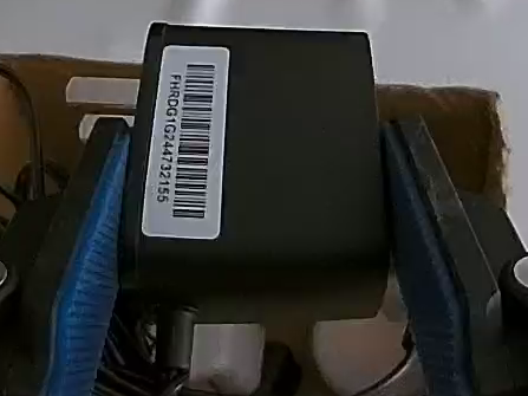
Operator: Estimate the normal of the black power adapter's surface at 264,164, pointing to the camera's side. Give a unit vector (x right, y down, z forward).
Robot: (0.11, -0.45, -0.89)
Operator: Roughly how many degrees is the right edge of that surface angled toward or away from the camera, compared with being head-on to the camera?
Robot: away by 7 degrees
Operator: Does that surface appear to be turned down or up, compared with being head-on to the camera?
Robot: up
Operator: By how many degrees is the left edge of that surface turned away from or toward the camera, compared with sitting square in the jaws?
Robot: toward by 5 degrees
